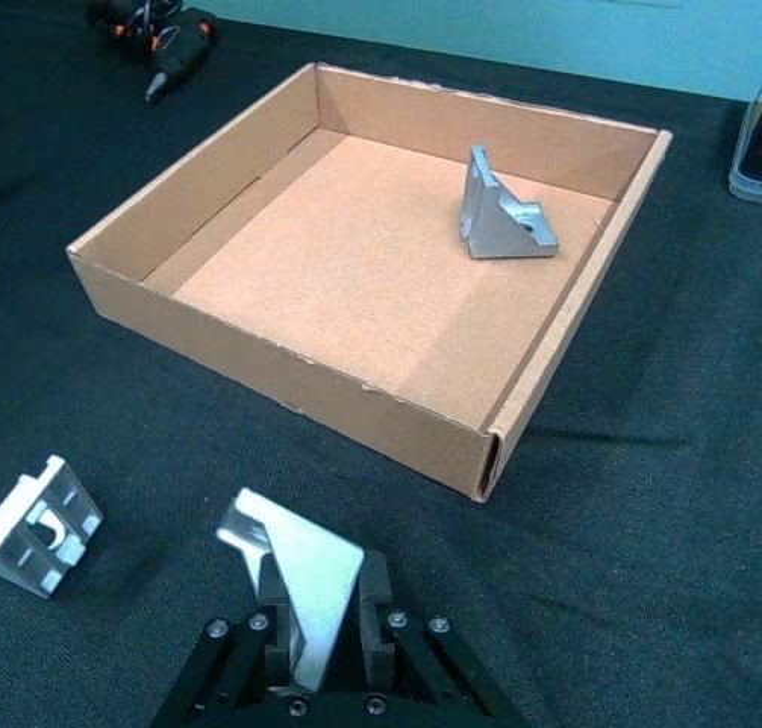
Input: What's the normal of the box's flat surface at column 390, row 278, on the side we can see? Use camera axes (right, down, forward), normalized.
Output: [0.03, -0.65, -0.76]
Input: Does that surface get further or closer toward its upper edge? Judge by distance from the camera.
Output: further
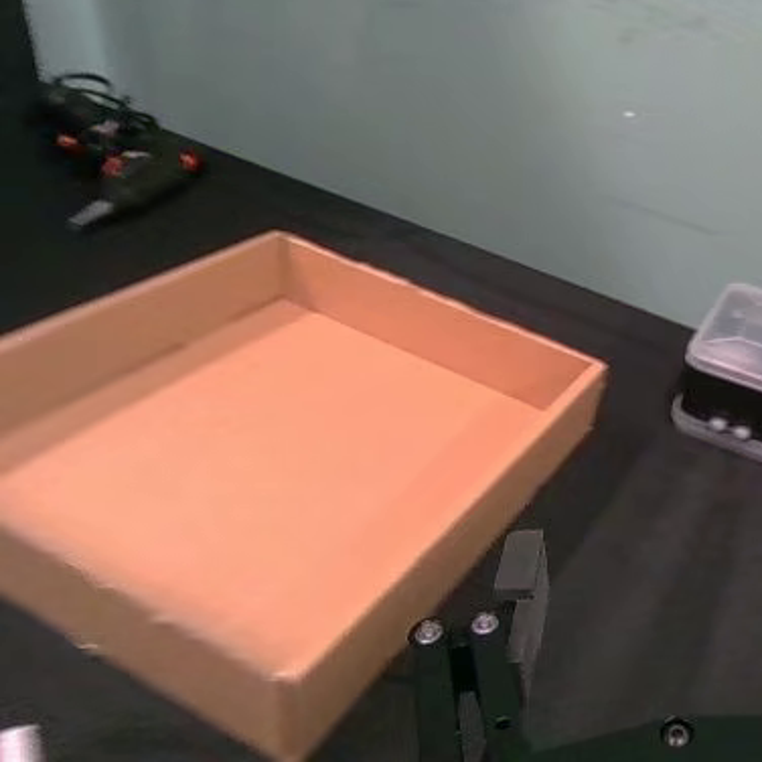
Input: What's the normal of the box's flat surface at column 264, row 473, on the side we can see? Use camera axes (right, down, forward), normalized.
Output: [0.03, -0.81, -0.59]
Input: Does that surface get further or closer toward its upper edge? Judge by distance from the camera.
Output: further
